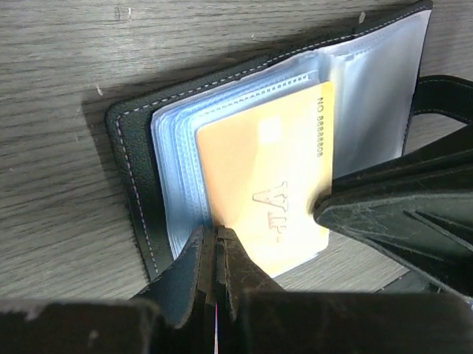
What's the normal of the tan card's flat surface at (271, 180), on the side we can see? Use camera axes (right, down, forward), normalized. (0.49, 0.42, -0.77)
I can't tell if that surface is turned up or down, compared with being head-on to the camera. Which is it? down
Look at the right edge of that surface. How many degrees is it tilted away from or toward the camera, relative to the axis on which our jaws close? 27° away from the camera
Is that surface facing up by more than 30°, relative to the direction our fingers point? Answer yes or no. no
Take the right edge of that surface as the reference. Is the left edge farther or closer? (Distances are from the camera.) closer
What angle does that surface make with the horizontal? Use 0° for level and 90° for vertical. 7°
